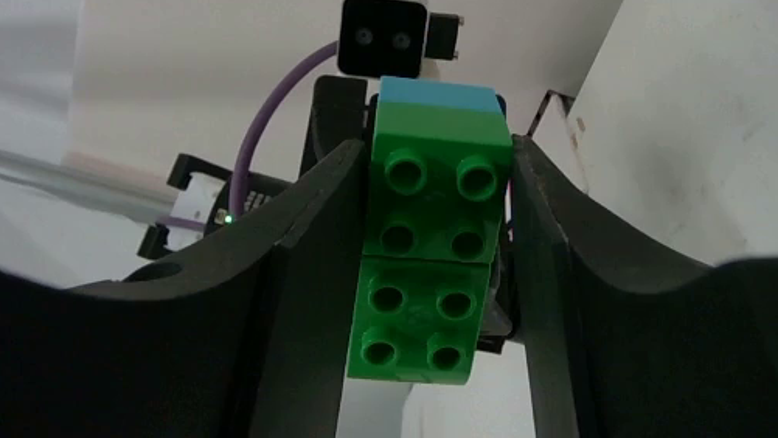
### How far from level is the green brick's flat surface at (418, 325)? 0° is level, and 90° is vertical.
90 deg.

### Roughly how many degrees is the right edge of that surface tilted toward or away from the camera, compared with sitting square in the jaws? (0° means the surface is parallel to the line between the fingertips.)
Away from the camera by 4 deg.

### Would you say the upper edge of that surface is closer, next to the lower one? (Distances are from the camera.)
Yes.

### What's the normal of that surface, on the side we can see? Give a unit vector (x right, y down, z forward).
x=-0.04, y=0.51, z=-0.86

